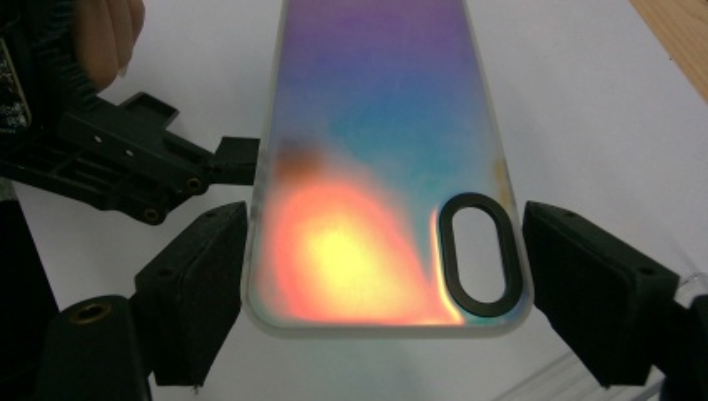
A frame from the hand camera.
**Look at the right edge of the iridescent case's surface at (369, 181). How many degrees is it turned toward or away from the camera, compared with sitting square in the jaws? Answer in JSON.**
{"direction": "toward", "degrees": 1}

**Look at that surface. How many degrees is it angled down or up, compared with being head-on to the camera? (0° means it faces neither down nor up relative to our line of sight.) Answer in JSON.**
{"direction": "up", "degrees": 30}

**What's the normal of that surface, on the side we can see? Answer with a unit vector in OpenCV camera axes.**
x=0.00, y=-0.46, z=-0.89

